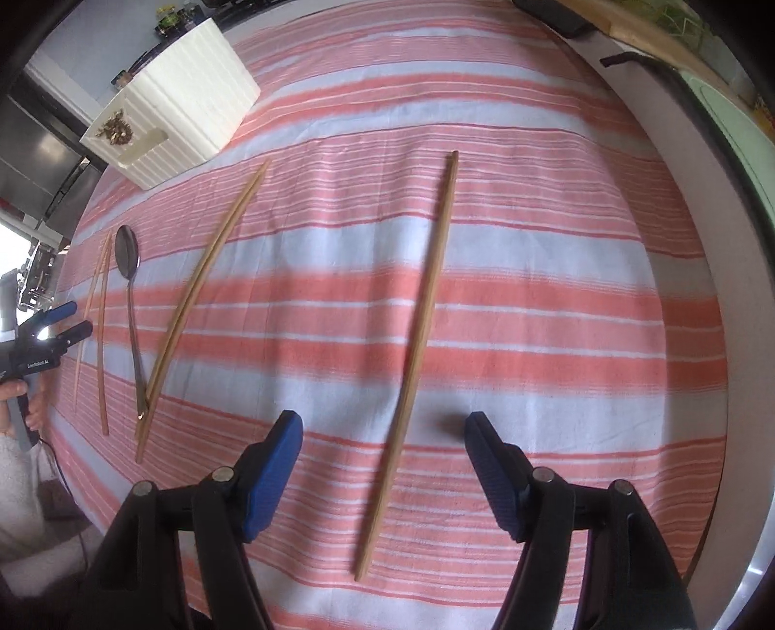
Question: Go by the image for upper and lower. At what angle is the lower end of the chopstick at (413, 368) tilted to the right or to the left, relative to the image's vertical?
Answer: 13° to the left

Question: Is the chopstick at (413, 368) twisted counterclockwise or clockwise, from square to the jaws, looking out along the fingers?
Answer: clockwise

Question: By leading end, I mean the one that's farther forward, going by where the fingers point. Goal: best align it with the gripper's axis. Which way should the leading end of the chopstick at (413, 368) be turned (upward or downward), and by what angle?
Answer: turn it 65° downward

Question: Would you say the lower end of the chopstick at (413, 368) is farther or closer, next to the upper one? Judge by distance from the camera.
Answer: closer

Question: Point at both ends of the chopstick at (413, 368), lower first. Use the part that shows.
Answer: (357, 581) and (454, 150)

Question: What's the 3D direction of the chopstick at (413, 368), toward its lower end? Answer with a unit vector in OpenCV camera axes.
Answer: (-0.23, 0.95, -0.24)

